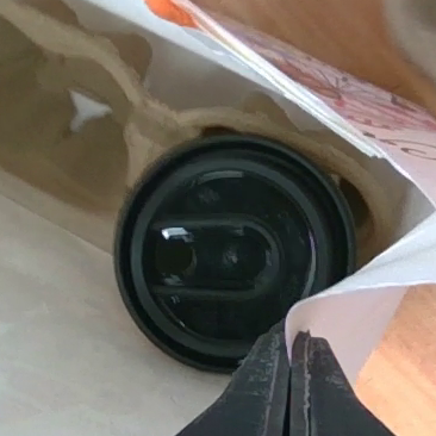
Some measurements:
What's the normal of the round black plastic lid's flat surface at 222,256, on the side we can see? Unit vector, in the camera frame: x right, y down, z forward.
(-0.19, 0.01, -0.98)
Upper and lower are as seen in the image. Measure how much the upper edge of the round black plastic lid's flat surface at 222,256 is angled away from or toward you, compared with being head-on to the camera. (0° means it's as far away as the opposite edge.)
toward by 3 degrees
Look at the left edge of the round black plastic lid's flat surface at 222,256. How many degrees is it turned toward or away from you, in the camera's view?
away by 10 degrees
